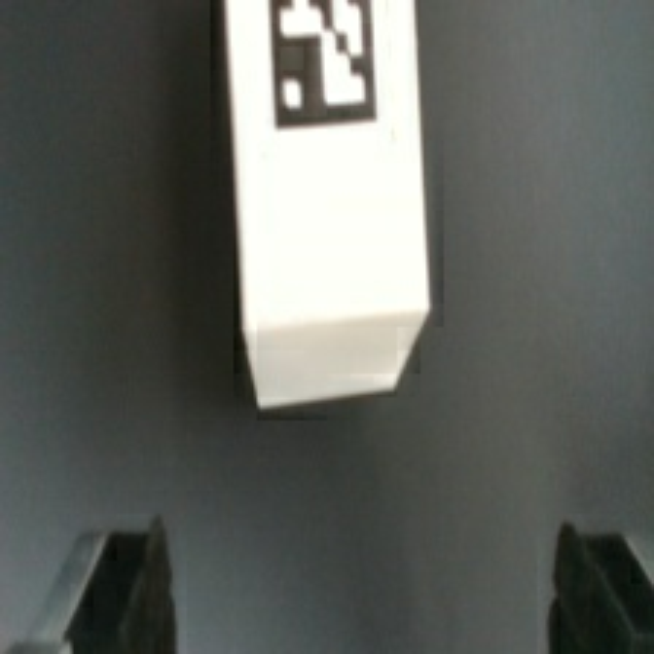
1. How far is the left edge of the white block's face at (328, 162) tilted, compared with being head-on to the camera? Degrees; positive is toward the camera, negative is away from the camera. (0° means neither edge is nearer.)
4
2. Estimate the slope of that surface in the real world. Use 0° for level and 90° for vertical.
1 deg
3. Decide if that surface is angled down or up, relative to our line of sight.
Up
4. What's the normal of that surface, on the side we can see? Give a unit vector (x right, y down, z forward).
[0.07, -0.09, -0.99]
